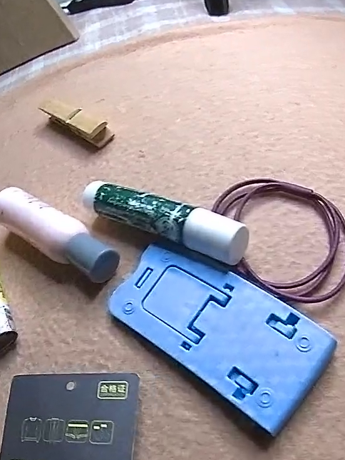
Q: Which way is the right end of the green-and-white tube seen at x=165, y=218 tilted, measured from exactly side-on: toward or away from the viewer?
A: Toward
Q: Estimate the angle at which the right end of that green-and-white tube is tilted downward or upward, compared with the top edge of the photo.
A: Down by 20 degrees
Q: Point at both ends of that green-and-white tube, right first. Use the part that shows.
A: x=245, y=251 and x=83, y=192
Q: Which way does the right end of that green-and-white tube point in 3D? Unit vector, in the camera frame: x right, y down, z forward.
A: [0.80, 0.30, -0.52]
